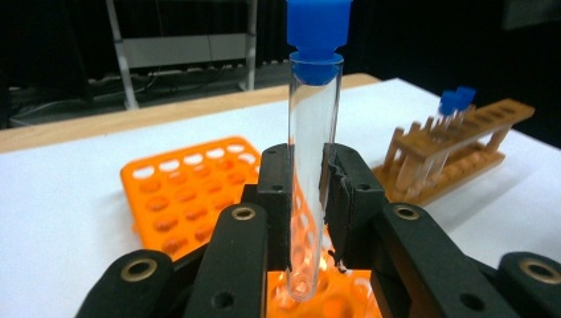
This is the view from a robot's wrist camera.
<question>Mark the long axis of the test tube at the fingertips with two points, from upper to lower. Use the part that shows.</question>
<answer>[315, 52] and [302, 301]</answer>
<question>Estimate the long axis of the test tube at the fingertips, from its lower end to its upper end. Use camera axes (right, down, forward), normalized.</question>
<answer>[0.00, -0.88, -0.48]</answer>
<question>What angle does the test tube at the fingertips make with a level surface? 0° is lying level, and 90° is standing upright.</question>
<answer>80°</answer>
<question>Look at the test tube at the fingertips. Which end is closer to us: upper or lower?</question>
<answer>the upper end</answer>
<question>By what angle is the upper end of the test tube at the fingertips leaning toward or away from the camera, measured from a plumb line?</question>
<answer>away from the camera by 6°</answer>
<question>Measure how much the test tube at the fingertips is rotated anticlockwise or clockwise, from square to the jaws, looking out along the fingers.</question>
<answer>0°</answer>
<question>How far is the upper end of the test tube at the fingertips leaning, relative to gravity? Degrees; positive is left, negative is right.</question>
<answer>7</answer>
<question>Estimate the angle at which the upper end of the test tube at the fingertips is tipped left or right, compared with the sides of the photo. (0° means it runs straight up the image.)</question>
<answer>right by 3°</answer>
